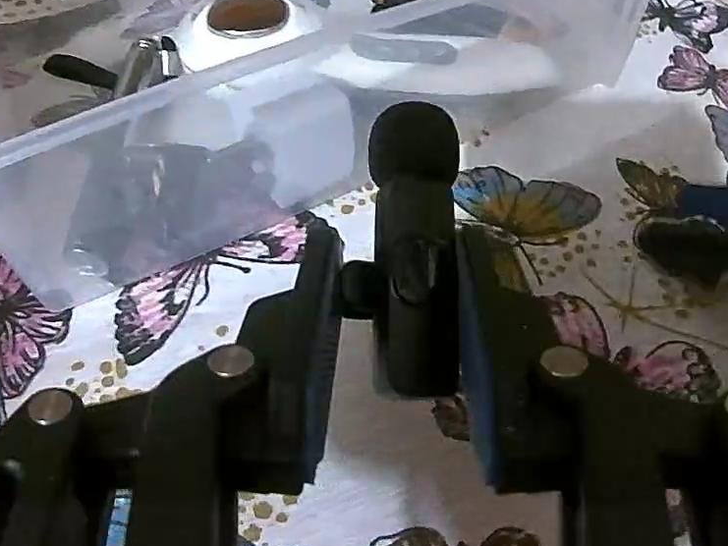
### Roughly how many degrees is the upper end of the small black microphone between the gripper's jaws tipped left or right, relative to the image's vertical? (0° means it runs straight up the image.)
Left by 1 degree

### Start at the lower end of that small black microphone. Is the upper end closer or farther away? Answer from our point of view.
Farther away

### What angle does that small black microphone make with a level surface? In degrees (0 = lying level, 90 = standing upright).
13 degrees

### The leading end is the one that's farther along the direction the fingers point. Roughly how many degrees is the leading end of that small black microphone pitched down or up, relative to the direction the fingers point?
Up by 41 degrees

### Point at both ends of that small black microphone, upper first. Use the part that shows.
<413, 102> and <418, 399>

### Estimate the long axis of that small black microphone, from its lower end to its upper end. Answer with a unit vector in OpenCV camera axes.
(0.02, -0.96, 0.29)

